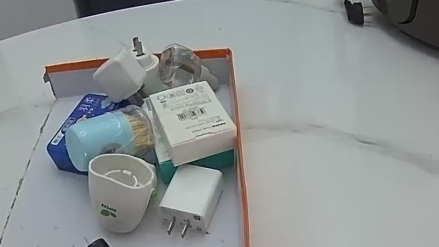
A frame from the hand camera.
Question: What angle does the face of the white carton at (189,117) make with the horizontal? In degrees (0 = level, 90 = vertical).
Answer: 2 degrees.

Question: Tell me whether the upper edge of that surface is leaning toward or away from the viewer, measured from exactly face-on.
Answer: Away.

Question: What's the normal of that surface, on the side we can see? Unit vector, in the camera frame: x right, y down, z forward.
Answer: [-0.02, -0.75, -0.66]

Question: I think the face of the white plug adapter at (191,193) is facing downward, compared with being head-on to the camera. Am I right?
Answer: No.

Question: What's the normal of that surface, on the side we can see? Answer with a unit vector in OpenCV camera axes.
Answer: [0.03, -0.74, -0.67]

